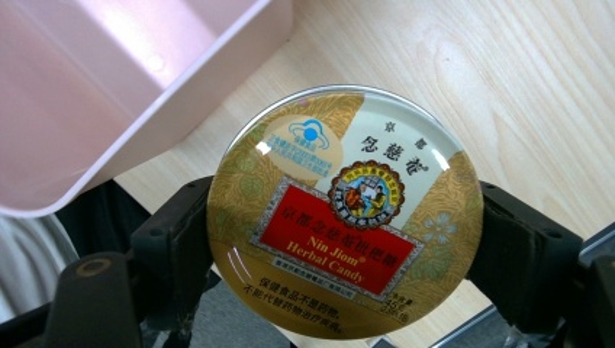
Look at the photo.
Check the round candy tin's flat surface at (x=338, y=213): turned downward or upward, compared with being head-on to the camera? down
